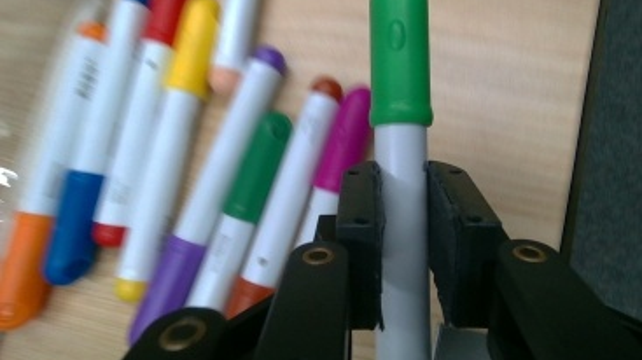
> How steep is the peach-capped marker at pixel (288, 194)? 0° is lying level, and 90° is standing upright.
1°
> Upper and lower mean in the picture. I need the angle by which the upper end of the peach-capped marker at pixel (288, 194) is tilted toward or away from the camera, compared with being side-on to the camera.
Away by 3°
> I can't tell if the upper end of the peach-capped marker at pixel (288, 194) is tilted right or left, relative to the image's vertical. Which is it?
Right
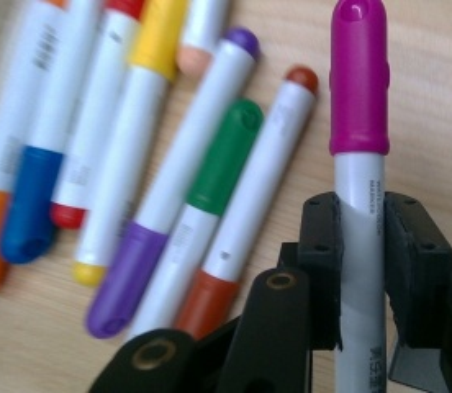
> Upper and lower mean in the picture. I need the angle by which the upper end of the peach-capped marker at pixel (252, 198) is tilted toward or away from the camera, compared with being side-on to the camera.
0°
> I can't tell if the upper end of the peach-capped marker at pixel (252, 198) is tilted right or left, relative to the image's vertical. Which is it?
Right
